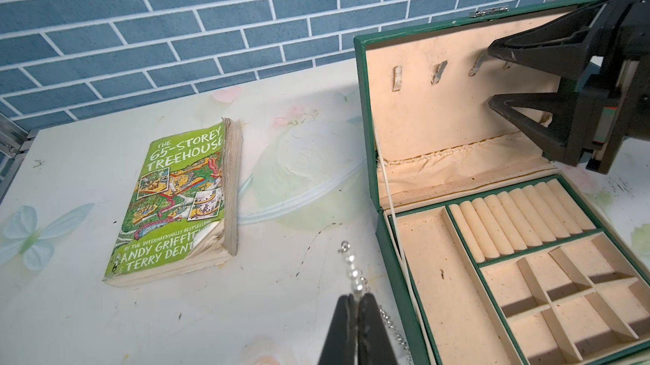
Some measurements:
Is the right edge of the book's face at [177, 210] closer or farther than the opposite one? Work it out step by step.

Normal (right, down, forward): [-0.20, -0.54, -0.82]
Result: Closer.

